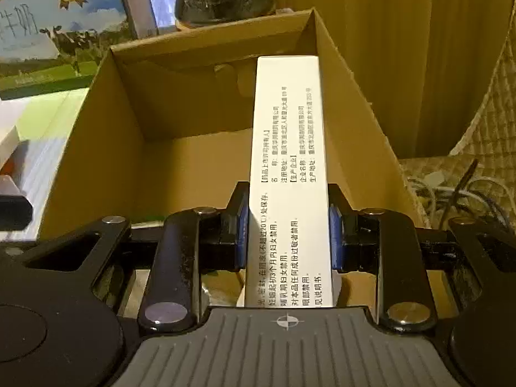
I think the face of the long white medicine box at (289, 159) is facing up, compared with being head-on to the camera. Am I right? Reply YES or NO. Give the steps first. Normal (right, down, forward): (-0.09, -0.46, -0.89)
Result: YES
